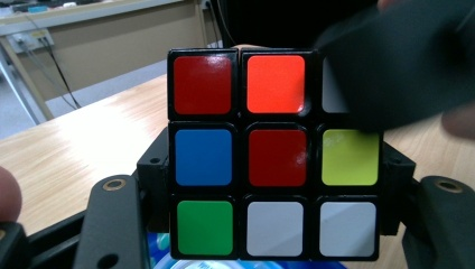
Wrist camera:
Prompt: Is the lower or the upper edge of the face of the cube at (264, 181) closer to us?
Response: upper

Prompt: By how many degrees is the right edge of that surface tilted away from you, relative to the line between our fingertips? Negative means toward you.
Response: -4

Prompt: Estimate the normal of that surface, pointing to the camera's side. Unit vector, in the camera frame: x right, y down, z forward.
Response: [-0.06, 0.12, -0.99]

